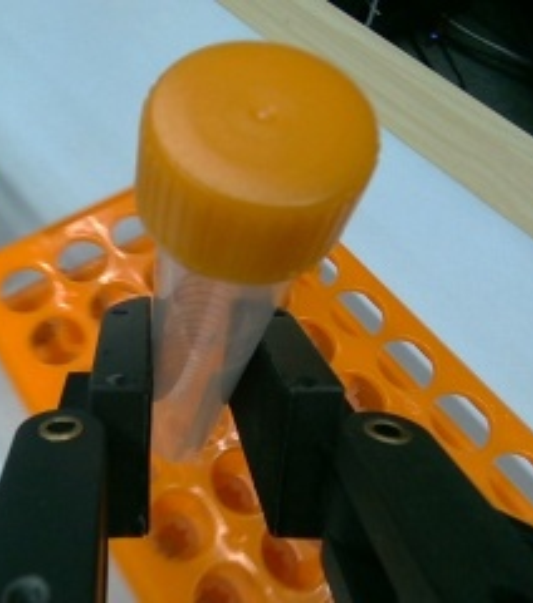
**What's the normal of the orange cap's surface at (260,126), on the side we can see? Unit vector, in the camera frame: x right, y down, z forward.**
x=0.20, y=-0.40, z=-0.90

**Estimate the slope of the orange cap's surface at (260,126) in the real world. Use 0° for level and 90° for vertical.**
8 deg

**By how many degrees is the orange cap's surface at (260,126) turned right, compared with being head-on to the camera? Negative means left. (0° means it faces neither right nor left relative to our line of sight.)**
13

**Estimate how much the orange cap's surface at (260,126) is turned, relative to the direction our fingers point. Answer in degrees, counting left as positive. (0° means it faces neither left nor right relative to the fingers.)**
2

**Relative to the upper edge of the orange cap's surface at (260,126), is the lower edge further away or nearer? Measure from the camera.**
nearer

